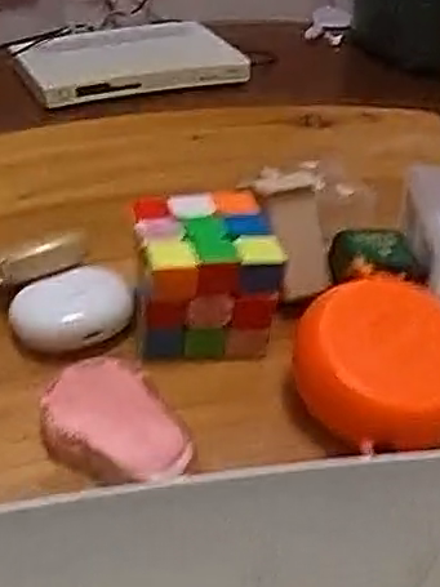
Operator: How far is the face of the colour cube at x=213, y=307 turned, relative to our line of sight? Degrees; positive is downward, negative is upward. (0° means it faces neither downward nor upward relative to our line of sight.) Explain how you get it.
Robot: Normal (right, down, forward): x=0.21, y=0.60, z=-0.77
Result: 39
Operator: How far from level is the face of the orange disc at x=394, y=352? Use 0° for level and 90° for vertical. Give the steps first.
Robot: Normal (right, down, forward): x=0.08, y=-0.61, z=-0.78
Up: x=0.07, y=-0.78, z=-0.62
Result: 13 degrees
